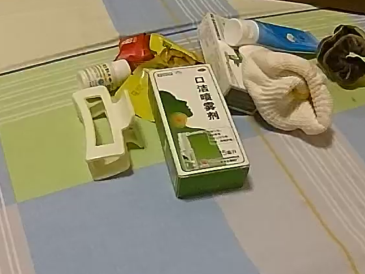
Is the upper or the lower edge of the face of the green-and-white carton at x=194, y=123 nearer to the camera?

the lower edge

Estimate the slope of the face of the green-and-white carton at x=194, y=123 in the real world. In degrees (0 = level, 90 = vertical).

5°

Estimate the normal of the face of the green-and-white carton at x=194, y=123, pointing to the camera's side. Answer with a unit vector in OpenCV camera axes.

x=0.07, y=-0.62, z=-0.78

